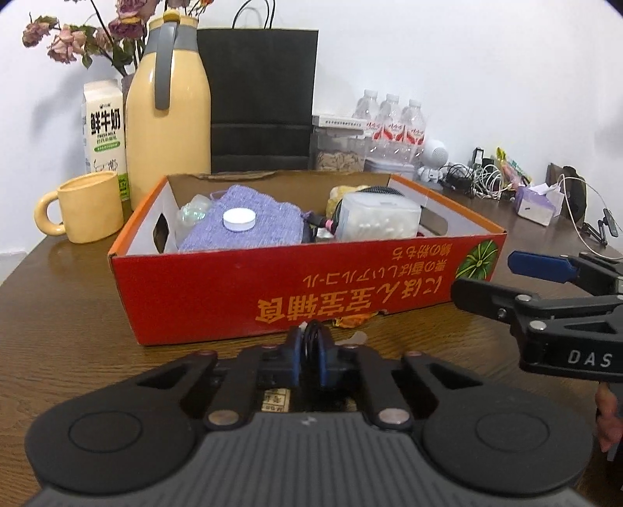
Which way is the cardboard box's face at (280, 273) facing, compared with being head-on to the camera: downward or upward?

Downward

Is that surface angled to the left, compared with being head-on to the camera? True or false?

False

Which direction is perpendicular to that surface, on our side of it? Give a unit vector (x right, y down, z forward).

[0.31, 0.48, -0.82]

